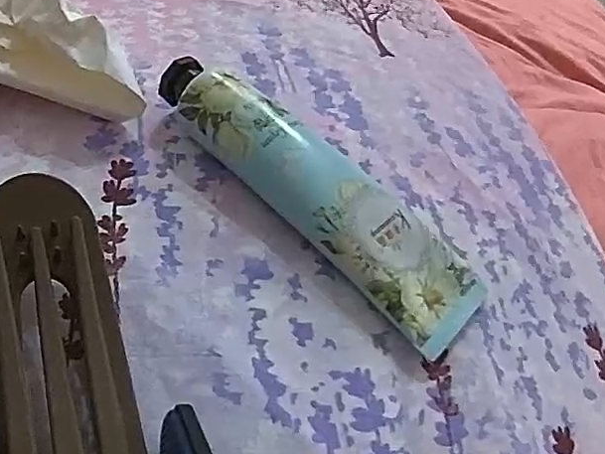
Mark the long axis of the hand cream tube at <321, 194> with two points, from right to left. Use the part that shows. <466, 332> and <164, 70>
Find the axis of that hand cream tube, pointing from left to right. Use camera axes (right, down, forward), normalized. x=0.74, y=0.64, z=-0.20
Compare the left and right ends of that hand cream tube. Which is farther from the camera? Left
